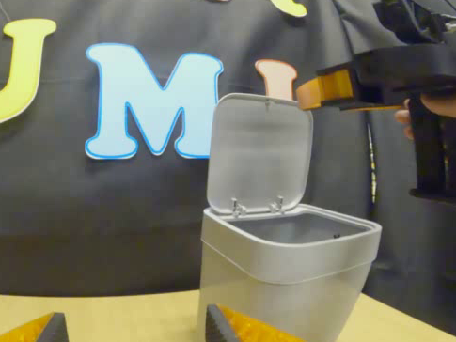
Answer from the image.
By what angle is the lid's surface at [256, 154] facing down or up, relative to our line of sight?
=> 4° down
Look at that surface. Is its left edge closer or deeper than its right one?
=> closer
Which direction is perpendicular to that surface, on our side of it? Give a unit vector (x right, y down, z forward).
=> (0.48, 0.11, -0.87)
